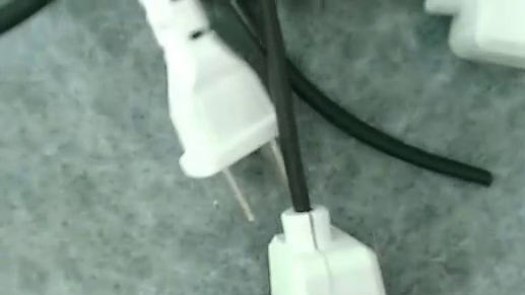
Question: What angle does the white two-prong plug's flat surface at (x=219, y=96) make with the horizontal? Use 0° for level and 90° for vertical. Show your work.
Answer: Normal (right, down, forward): x=0.20, y=-0.03, z=-0.98
Up: x=-0.03, y=0.10, z=-0.99
Result: 15°

